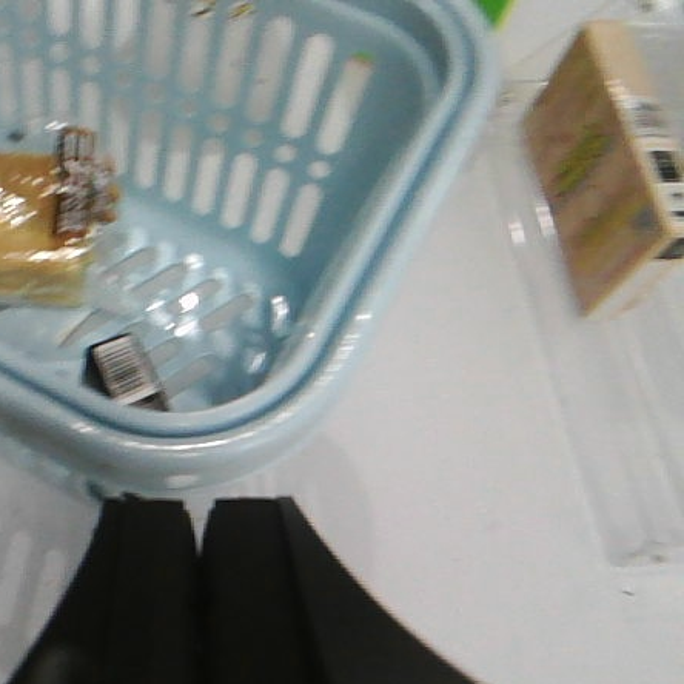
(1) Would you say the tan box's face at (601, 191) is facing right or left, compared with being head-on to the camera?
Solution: left
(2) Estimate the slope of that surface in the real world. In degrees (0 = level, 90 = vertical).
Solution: 89 degrees
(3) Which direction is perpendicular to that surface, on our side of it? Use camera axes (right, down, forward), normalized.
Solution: [-0.95, 0.00, -0.30]
